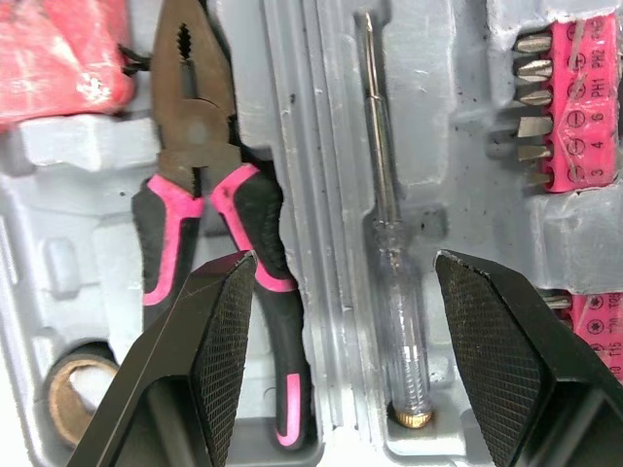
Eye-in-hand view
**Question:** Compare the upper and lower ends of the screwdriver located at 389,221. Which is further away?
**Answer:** the lower end

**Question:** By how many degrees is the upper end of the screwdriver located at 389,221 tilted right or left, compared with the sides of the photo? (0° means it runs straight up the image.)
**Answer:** left by 7°

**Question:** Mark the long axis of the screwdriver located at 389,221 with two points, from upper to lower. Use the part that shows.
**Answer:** 363,13 and 414,427

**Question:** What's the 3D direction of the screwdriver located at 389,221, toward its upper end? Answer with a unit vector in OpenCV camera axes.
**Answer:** x=-0.15, y=-0.98, z=-0.13

